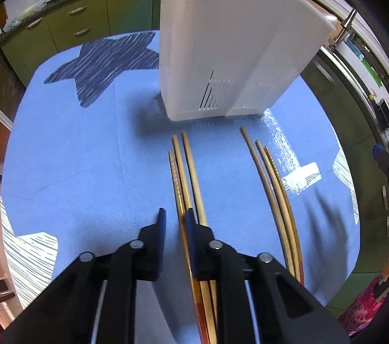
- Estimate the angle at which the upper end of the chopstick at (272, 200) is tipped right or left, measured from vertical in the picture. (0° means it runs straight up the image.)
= Left by 19 degrees
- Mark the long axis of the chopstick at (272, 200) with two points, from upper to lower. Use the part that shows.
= (239, 127) and (291, 276)
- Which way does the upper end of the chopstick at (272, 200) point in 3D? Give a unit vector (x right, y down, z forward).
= x=-0.34, y=-0.91, z=0.24
